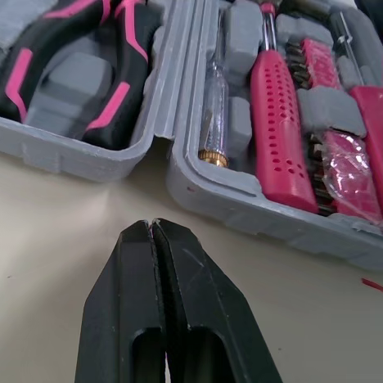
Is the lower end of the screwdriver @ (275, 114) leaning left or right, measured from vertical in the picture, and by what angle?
6 deg right
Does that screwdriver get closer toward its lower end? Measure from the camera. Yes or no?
Yes
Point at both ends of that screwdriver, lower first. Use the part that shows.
(285, 215) and (263, 3)
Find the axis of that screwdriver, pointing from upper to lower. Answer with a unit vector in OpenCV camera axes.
x=-0.08, y=0.79, z=-0.61
